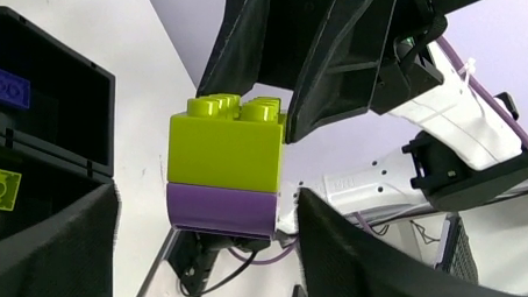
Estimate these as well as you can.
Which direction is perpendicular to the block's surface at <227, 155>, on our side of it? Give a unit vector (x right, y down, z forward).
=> (-0.05, 0.17, -0.98)
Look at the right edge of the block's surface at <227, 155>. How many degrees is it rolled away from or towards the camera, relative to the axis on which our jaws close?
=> 8 degrees towards
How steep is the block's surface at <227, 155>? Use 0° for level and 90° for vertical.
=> 76 degrees
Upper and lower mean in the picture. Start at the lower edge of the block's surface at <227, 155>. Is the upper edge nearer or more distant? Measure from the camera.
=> Nearer
